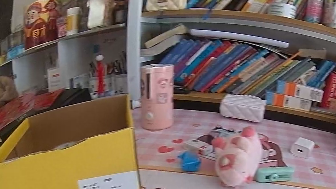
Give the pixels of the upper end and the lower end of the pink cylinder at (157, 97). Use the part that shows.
(159, 64) and (157, 130)
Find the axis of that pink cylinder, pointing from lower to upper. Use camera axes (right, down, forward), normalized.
[0.03, -0.98, -0.22]
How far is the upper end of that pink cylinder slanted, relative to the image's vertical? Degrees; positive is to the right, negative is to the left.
2
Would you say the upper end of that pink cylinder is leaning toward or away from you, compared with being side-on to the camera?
Toward me
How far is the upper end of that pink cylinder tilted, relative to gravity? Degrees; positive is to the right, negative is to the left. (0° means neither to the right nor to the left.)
3
